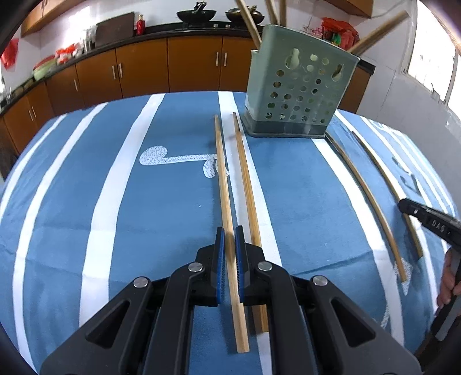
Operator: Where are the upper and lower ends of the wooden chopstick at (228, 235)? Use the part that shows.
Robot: (216, 115) and (243, 352)
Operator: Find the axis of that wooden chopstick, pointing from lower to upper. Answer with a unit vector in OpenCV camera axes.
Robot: x=-0.10, y=-0.78, z=0.62
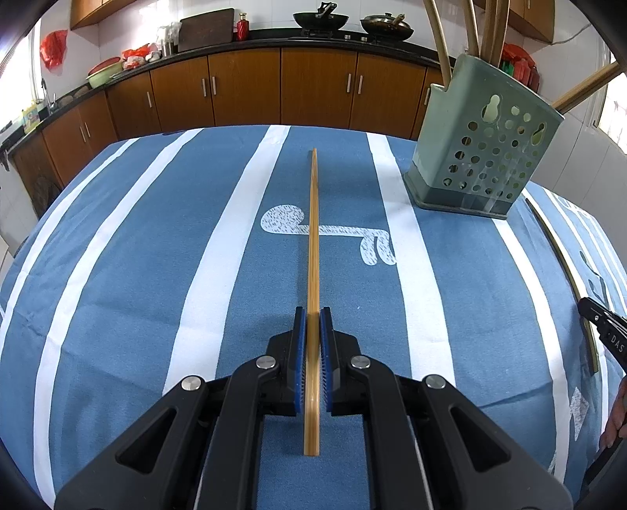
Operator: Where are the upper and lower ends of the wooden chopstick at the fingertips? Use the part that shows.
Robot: (314, 148) and (312, 456)
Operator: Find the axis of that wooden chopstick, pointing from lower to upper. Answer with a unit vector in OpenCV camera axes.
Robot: x=0.00, y=-0.76, z=0.65
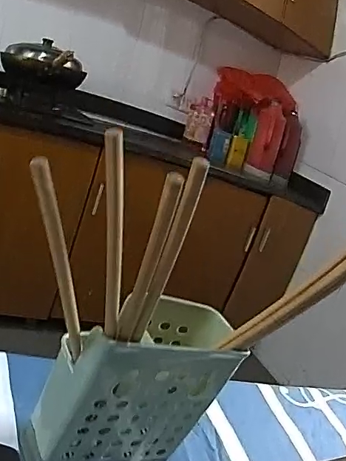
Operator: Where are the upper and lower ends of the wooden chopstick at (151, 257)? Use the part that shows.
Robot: (179, 173) and (119, 339)
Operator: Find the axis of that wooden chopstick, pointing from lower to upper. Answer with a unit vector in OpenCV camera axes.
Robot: x=0.28, y=-0.70, z=-0.66
